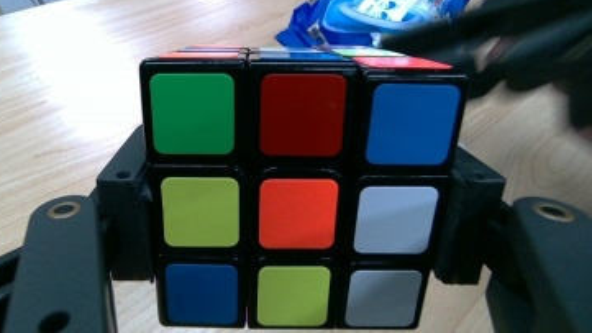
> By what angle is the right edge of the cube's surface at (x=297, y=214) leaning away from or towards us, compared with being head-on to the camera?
6 deg away
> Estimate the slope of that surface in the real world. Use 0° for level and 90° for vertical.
60 deg
